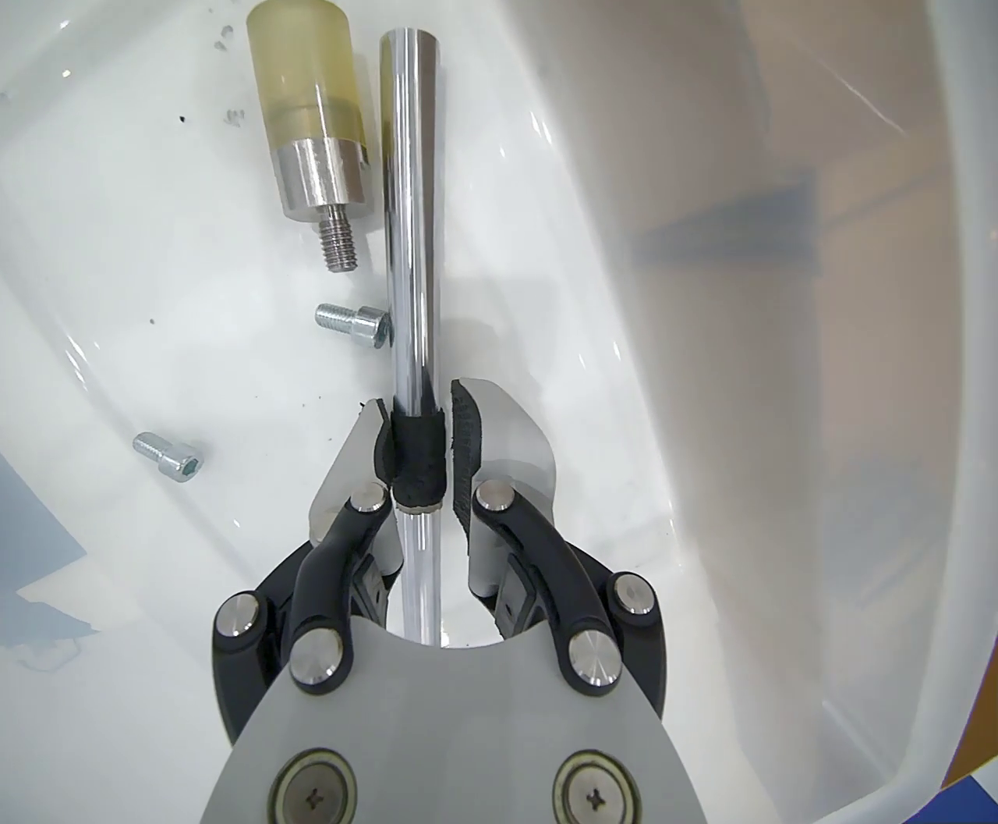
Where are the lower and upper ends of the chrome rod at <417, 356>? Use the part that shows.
<427, 645> and <407, 27>
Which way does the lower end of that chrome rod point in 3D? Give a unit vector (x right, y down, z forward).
[-0.02, 0.95, 0.30]
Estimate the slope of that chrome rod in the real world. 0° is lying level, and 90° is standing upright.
4 degrees
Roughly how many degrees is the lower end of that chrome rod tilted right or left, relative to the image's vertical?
2 degrees right
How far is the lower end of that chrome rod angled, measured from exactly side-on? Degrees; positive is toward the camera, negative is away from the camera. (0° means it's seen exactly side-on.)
-15
